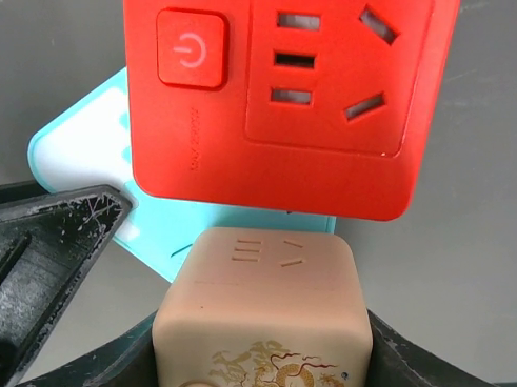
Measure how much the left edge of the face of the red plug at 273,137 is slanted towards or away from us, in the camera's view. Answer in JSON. {"direction": "away", "degrees": 6}
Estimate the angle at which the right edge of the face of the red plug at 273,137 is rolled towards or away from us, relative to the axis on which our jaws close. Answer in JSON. {"direction": "towards", "degrees": 7}
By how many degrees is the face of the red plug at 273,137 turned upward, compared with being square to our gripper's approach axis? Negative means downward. 26
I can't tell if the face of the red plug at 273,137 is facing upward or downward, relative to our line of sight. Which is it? Down.
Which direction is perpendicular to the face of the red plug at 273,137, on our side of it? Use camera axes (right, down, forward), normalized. (-0.14, 0.27, -0.95)
